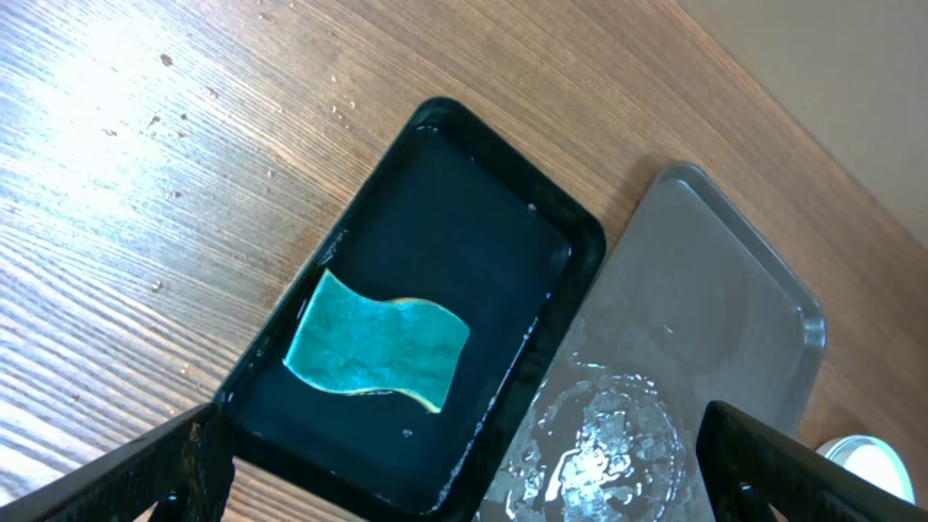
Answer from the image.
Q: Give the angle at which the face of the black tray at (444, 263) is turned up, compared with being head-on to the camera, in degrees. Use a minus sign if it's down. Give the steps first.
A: Normal (right, down, forward): (0.38, -0.08, -0.92)
Result: 5
